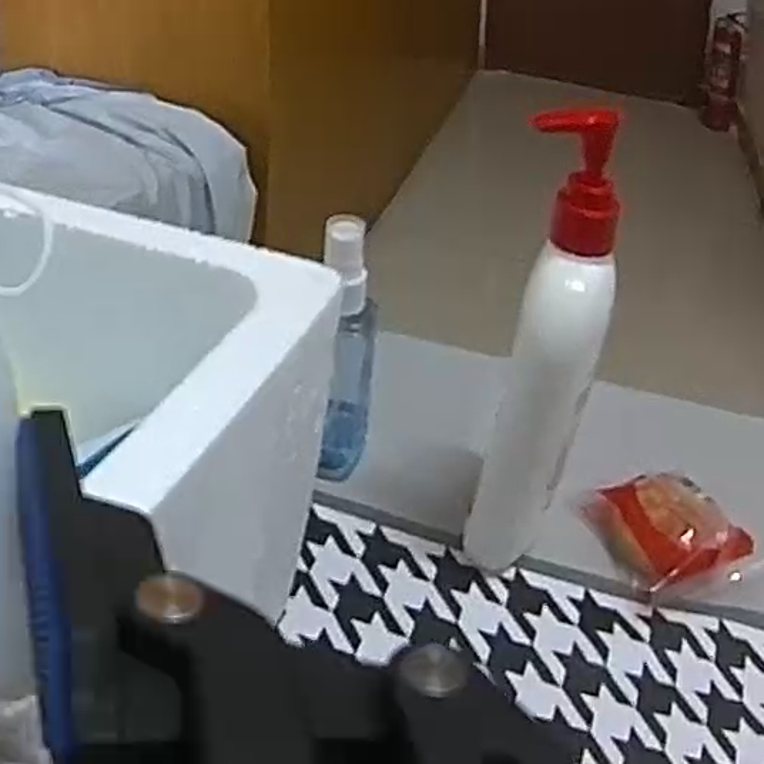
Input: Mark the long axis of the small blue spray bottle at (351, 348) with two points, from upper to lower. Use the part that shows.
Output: (351, 215) and (346, 479)
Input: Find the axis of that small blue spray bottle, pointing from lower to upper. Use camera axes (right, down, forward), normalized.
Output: (0.03, -0.83, -0.56)
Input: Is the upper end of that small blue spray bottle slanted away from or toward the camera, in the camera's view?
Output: Toward.
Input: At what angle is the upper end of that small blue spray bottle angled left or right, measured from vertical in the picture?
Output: 1° right.
